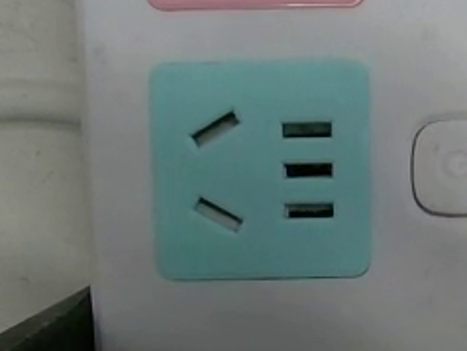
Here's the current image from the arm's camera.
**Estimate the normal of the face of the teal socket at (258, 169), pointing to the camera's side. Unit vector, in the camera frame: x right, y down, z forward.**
(-0.16, 0.06, -0.99)

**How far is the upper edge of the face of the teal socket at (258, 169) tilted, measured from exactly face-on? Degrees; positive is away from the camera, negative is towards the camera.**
-3

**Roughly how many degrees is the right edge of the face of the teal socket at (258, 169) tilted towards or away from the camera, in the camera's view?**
towards by 7°

